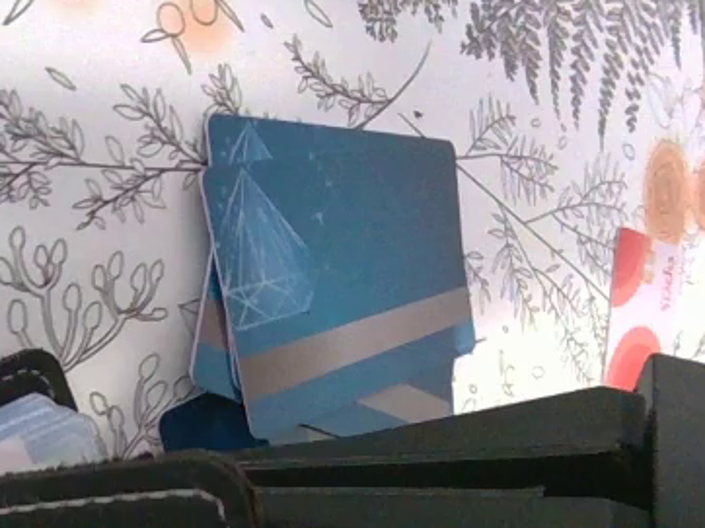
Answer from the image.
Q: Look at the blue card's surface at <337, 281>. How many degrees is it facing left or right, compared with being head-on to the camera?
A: 50 deg right
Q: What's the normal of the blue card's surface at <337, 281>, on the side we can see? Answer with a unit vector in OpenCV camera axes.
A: (0.78, -0.08, -0.63)
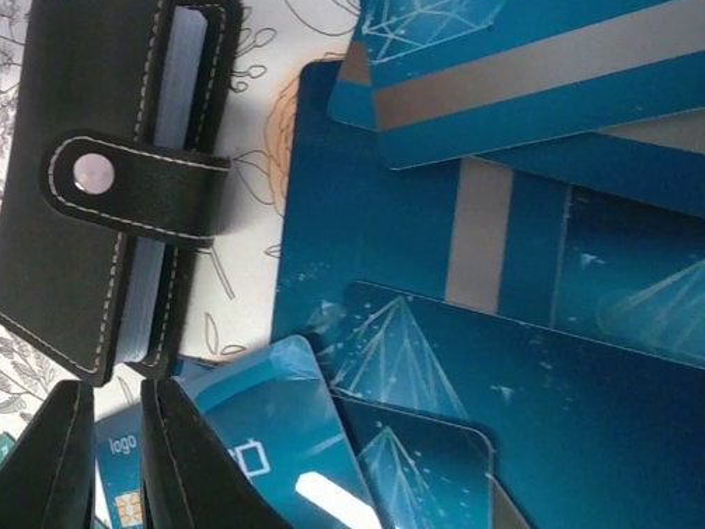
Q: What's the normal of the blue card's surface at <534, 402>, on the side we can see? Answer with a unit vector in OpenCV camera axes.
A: (-0.44, 0.01, -0.90)
